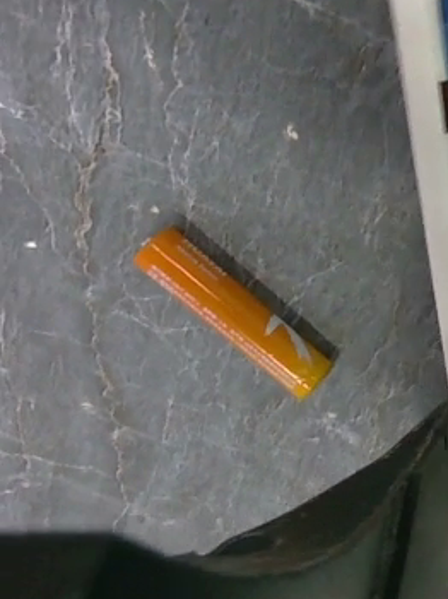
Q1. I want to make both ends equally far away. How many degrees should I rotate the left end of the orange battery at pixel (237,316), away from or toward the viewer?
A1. turn it 1° toward the viewer

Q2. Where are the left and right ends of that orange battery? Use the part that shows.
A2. (148,241) and (318,383)

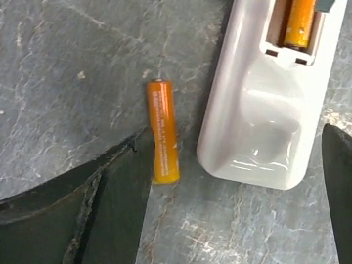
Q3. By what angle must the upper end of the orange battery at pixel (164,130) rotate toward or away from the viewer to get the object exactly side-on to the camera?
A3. turn it 8° away from the viewer

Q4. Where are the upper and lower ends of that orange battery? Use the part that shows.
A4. (159,79) and (169,183)

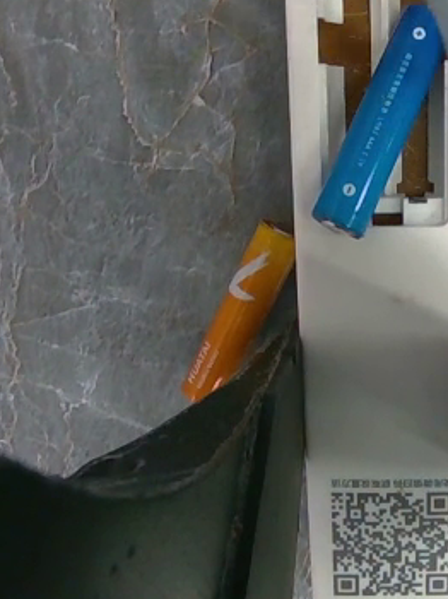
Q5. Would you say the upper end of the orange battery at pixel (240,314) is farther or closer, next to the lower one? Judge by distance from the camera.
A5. closer

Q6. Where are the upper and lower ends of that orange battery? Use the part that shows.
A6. (282,230) and (195,402)

